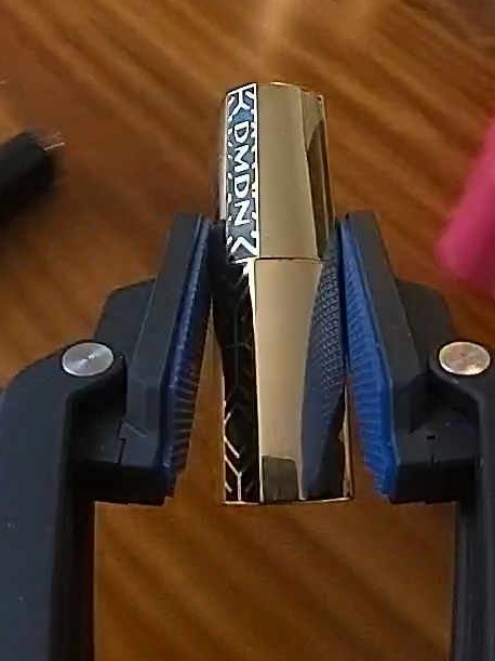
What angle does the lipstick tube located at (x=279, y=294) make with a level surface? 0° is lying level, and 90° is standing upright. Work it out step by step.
Ends: upper (x=276, y=83); lower (x=282, y=503)
Axis, lower to upper (right, down, forward): (0.01, -0.96, 0.27)
Up: (0.13, -0.45, -0.88)
Result: 12°

